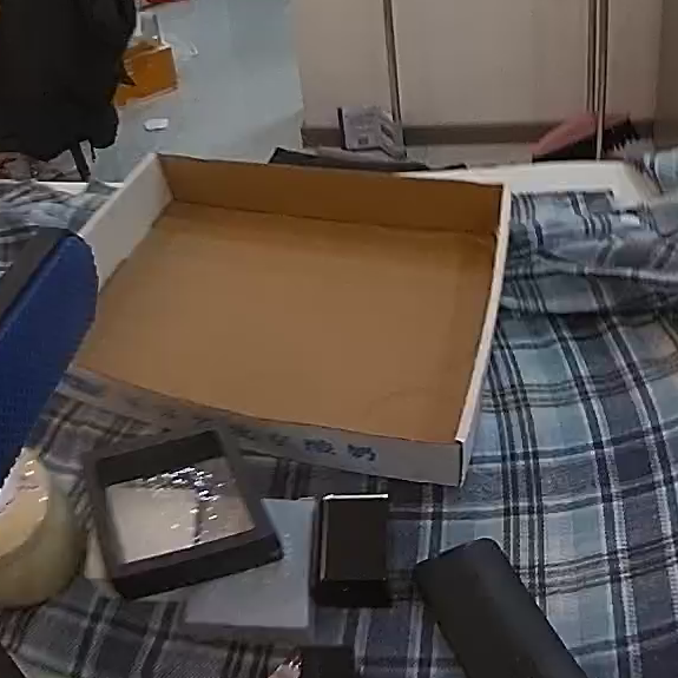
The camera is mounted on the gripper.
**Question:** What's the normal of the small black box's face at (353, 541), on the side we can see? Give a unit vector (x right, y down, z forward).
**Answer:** x=-0.11, y=-0.69, z=-0.71

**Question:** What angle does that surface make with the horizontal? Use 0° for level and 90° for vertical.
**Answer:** 2°

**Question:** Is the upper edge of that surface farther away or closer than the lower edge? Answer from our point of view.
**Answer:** farther away

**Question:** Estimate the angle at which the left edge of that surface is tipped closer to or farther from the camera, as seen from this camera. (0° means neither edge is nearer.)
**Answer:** 7° farther

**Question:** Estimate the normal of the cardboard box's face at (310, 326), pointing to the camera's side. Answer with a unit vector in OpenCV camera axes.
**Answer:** x=-0.12, y=-0.66, z=-0.74

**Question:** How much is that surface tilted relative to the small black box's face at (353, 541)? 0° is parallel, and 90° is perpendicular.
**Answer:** 3°

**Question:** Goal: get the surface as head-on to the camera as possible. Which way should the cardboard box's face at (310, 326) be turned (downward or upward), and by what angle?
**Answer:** turn it 43° down

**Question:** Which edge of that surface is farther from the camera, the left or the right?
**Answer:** left

